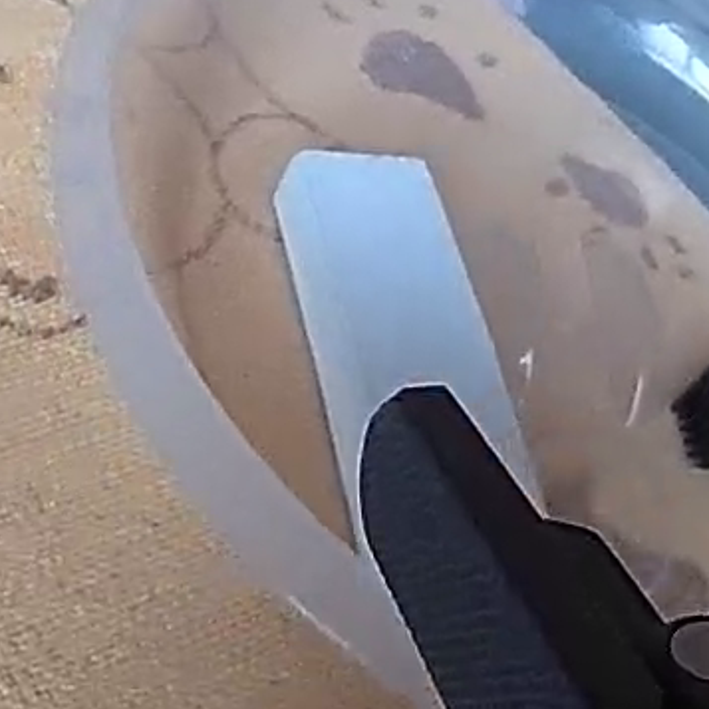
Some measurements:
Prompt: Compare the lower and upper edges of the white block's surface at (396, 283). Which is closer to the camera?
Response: Lower.

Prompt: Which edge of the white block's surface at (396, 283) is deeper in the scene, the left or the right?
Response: Right.

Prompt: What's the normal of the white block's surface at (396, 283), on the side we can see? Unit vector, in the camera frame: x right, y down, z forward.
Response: x=0.36, y=-0.56, z=-0.75

